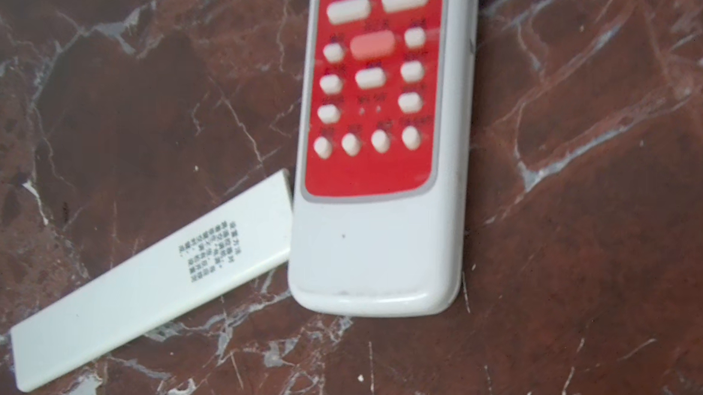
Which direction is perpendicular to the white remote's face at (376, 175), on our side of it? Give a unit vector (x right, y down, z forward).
(-0.55, -0.35, -0.76)

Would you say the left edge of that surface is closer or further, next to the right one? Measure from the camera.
Further.

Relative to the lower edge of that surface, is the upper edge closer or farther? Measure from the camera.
Farther.

